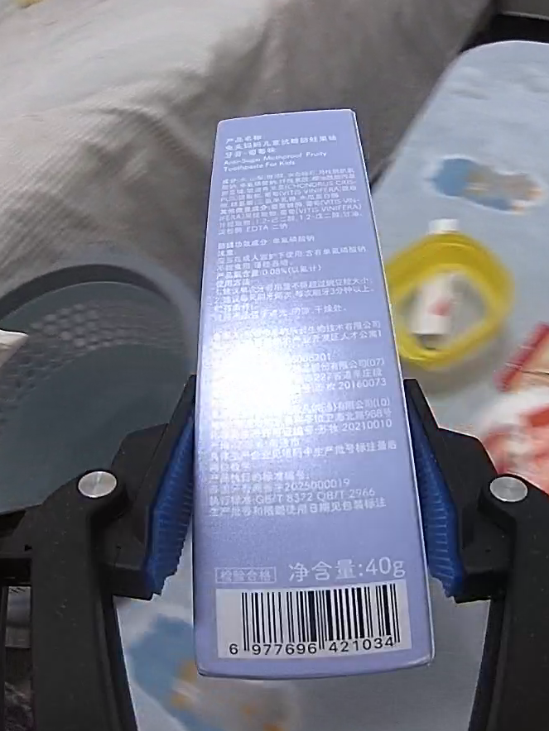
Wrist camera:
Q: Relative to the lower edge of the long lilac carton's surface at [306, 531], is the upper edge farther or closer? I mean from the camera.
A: farther
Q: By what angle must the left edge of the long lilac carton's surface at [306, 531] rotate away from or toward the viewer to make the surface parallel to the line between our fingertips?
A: turn it toward the viewer by 5 degrees
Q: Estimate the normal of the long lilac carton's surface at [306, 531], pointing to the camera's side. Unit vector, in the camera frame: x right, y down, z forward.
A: [-0.12, -0.51, -0.85]
